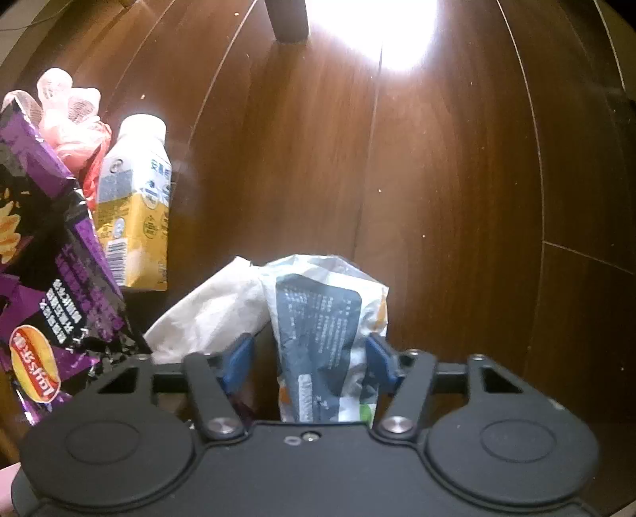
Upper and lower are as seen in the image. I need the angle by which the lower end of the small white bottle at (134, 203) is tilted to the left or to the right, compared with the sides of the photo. to the right by 1 degree
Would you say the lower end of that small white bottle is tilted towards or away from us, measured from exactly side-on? towards us
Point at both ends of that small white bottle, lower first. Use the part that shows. (140, 293) and (138, 114)
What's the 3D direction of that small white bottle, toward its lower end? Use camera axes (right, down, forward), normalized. x=0.16, y=0.98, z=-0.08
